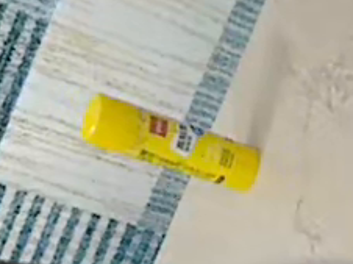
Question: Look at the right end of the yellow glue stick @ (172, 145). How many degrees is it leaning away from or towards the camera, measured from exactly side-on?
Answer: 15 degrees away.

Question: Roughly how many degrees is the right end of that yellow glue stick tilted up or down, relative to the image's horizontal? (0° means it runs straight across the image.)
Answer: 20 degrees down.

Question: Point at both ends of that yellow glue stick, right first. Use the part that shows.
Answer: (257, 175) and (85, 114)

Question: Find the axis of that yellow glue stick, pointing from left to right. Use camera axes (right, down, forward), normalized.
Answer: [0.91, 0.31, 0.26]

